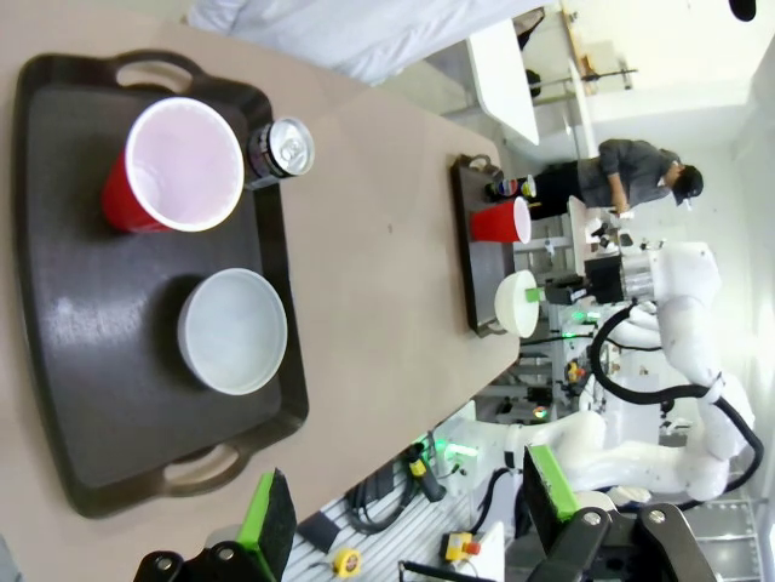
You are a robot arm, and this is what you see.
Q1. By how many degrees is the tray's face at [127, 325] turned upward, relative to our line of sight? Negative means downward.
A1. 0

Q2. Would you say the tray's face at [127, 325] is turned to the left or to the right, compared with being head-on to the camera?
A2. To the right.

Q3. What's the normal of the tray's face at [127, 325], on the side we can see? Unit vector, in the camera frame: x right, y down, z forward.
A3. (0.82, -0.06, -0.57)

